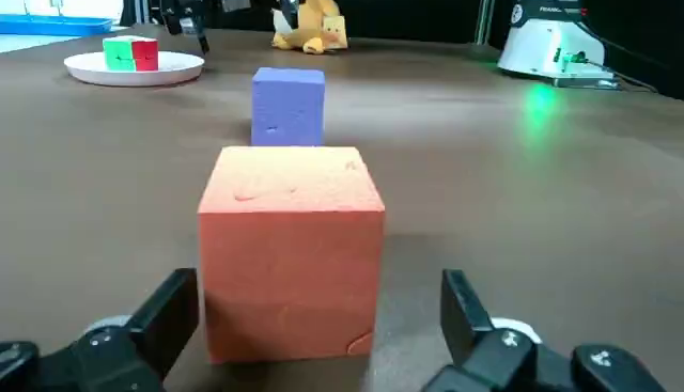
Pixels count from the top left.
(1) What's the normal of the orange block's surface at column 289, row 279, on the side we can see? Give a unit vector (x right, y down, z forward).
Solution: x=0.14, y=0.44, z=-0.89
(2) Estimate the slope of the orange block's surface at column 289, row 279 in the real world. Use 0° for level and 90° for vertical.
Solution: 89°
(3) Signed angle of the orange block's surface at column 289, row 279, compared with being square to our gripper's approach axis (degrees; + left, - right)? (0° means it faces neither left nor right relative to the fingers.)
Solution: -9
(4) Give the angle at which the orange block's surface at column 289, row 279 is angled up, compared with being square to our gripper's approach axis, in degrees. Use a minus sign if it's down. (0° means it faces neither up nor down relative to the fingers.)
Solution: -12
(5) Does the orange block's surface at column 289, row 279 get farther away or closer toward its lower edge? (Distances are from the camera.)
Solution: farther away
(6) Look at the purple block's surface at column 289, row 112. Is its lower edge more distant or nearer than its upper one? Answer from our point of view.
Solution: more distant
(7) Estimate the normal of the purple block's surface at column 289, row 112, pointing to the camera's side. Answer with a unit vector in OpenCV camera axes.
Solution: x=0.07, y=0.49, z=-0.87
